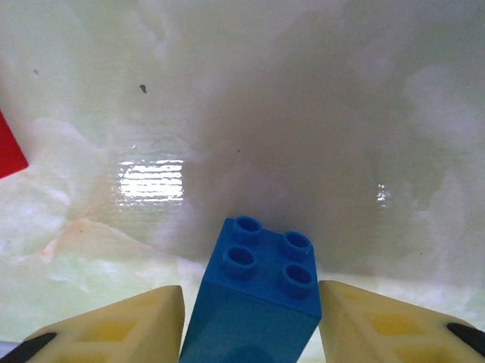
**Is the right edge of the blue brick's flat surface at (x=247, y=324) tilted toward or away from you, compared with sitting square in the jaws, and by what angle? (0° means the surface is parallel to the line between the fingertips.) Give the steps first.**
Normal (right, down, forward): [-0.13, 0.38, -0.92]
Line between the fingertips: [1.00, -0.03, -0.02]
Result: toward by 7 degrees

